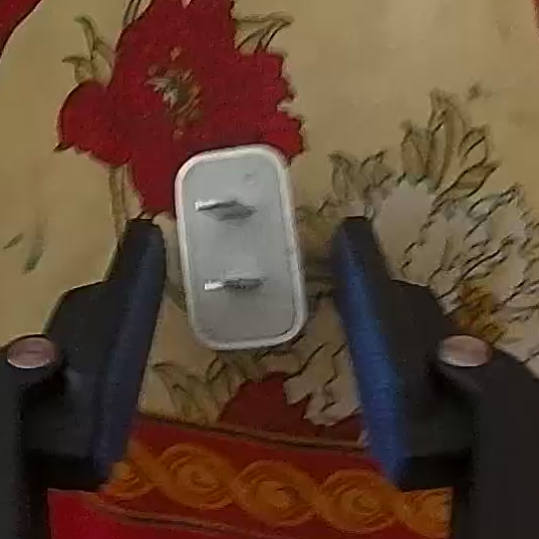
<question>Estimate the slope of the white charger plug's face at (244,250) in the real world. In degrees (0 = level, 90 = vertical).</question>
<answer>4 degrees.</answer>
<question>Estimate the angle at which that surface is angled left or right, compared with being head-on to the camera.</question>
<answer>Left by 8 degrees.</answer>
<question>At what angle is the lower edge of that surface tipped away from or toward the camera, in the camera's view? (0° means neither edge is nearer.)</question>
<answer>Away from the camera by 1 degree.</answer>
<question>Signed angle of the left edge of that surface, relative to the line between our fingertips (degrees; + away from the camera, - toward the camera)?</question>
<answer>7</answer>
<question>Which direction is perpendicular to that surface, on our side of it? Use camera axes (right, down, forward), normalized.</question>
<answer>[-0.09, 0.04, -0.99]</answer>
